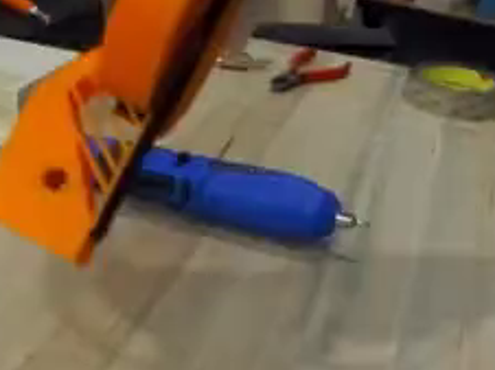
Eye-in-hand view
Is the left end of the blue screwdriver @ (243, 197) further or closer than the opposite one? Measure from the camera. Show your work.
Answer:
Ends: left (135, 172); right (351, 223)
Axis, right to left (right, down, forward): [-0.93, -0.22, 0.29]
Result: Further.
